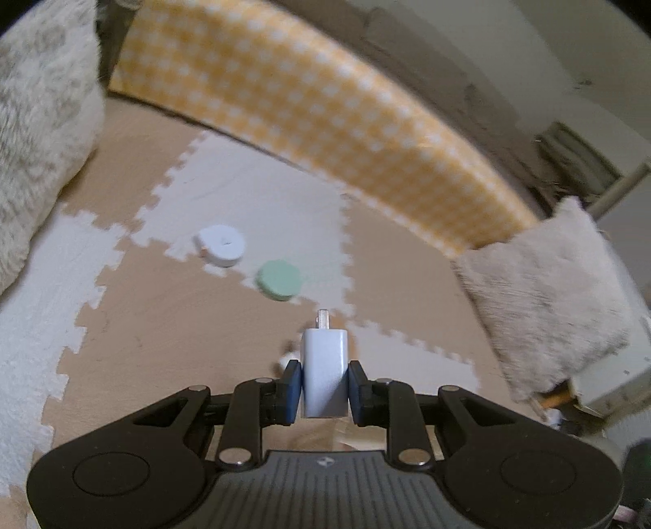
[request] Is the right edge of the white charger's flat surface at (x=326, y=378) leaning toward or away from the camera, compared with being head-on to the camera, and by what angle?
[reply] 5 deg away from the camera
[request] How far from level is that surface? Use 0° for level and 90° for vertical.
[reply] 32 deg
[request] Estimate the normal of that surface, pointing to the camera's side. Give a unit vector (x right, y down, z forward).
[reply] x=0.09, y=-0.40, z=-0.91
